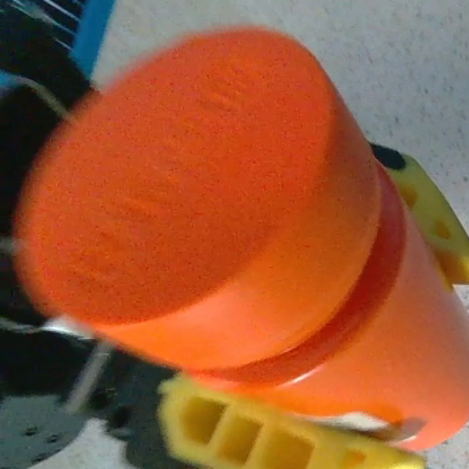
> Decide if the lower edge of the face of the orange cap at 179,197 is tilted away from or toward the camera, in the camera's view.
Toward
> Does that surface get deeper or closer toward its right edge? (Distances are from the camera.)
Closer
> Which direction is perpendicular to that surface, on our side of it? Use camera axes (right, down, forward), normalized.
x=-0.52, y=-0.46, z=-0.72
